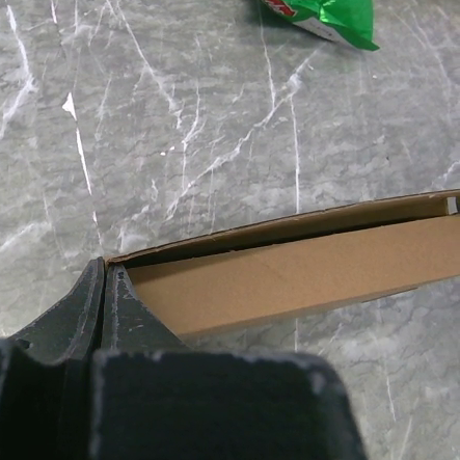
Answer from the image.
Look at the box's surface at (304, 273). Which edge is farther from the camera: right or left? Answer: Right.
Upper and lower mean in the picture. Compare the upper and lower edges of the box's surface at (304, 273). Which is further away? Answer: Upper.
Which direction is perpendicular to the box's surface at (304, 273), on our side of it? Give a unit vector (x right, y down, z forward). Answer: x=0.39, y=-0.27, z=-0.88
